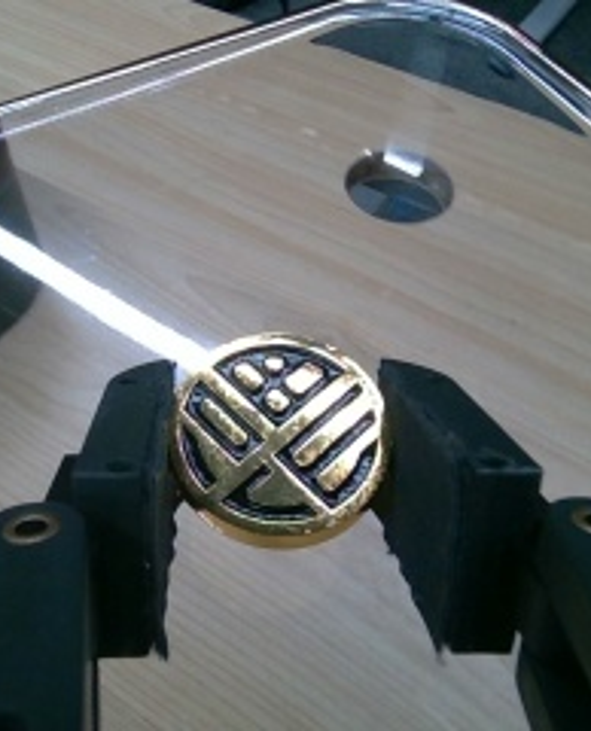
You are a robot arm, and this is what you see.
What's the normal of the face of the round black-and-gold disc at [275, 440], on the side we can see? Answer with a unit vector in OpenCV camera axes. x=0.04, y=-0.48, z=-0.88
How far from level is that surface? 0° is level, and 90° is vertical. 6 deg
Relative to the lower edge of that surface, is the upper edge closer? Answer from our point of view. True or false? False
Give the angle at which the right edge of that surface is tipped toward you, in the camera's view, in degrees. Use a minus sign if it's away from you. -1
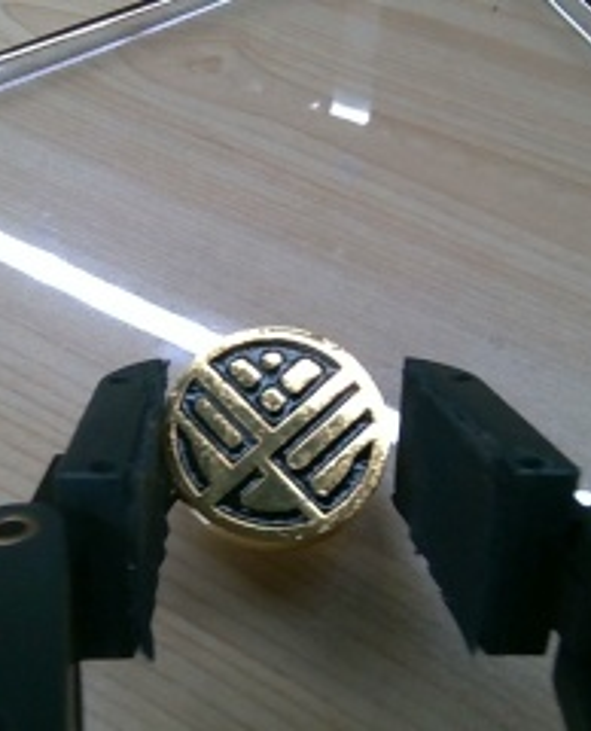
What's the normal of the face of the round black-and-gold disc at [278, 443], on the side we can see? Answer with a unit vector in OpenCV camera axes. x=0.01, y=-0.38, z=-0.93
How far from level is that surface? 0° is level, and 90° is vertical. 4 deg
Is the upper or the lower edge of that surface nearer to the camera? Lower
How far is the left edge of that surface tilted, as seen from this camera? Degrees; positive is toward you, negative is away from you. -1
